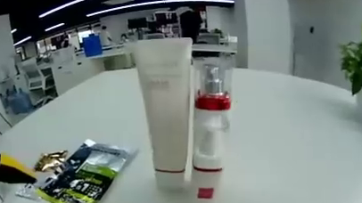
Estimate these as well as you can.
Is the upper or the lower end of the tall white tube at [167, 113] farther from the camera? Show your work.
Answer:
Ends: upper [159, 39]; lower [171, 188]
Axis, lower to upper (right, down, forward): (-0.05, -0.96, -0.28)
Result: lower
